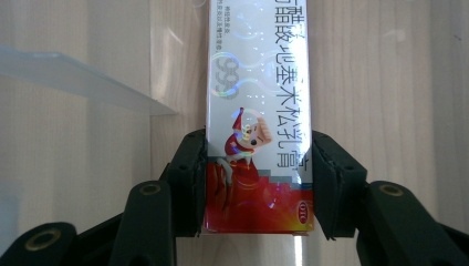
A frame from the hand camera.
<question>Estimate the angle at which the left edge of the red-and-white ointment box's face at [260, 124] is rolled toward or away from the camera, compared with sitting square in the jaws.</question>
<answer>Away by 3°.</answer>
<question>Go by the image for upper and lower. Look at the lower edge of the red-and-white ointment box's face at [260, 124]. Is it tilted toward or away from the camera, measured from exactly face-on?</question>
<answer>Toward.</answer>
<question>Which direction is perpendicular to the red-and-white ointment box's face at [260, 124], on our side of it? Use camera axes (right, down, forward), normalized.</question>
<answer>(-0.04, -0.11, -0.99)</answer>
